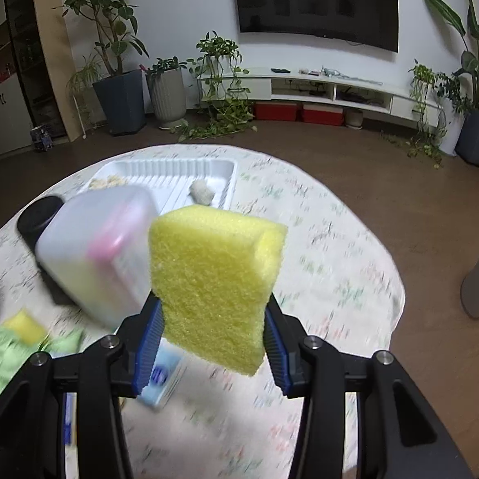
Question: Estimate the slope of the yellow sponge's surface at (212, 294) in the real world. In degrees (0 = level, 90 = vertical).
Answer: 60 deg

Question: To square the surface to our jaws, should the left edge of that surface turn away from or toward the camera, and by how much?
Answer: turn it toward the camera by 28 deg

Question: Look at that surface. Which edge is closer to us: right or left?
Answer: right

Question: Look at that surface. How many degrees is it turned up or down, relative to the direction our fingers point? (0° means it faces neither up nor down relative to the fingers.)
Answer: up by 2 deg

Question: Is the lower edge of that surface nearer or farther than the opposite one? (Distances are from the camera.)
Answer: farther

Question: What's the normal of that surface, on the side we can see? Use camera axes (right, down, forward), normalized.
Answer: (-0.37, 0.21, -0.91)

